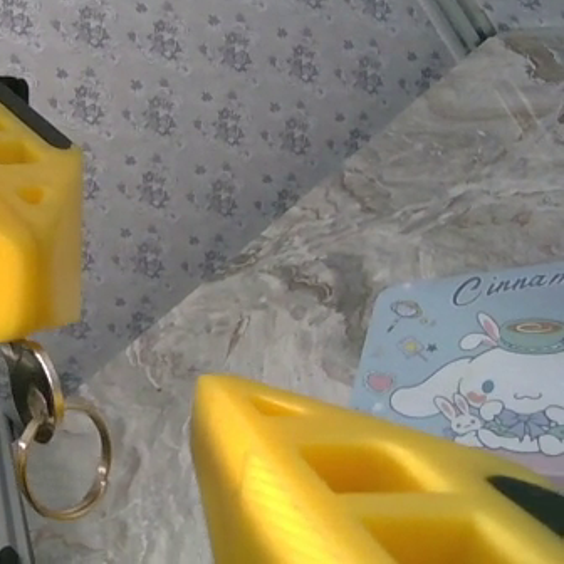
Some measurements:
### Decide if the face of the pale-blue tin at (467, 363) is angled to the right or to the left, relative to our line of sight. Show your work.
Normal (right, down, forward): [-0.50, -0.66, -0.55]
Result: To the left.

